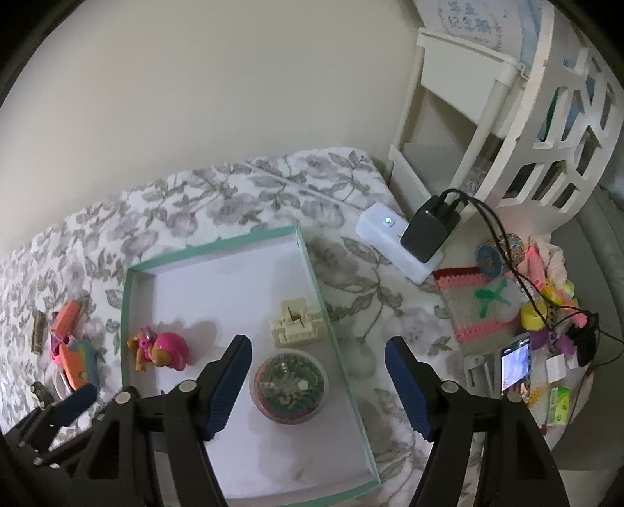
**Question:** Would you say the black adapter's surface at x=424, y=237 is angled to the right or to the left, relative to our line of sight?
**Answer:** Left

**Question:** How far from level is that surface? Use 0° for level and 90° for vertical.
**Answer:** 89°

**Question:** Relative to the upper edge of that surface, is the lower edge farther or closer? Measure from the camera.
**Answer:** Farther

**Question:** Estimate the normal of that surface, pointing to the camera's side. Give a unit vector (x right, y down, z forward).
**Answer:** [-0.73, 0.55, -0.41]

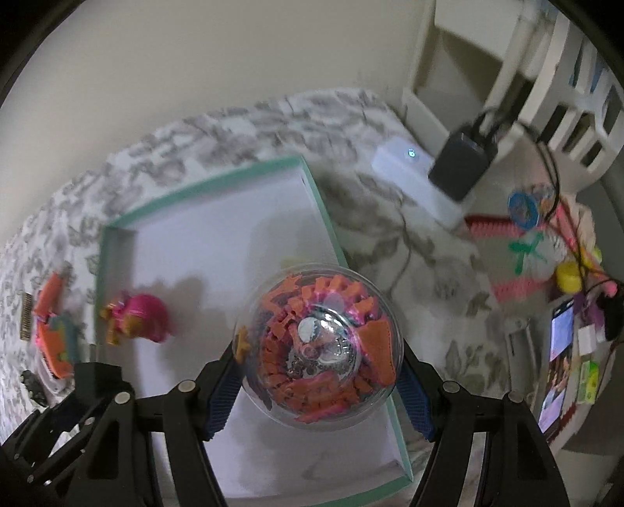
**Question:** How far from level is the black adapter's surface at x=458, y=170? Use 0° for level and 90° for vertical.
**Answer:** 88°

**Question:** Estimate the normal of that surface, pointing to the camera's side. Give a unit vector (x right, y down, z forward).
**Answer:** [-0.72, 0.64, -0.28]

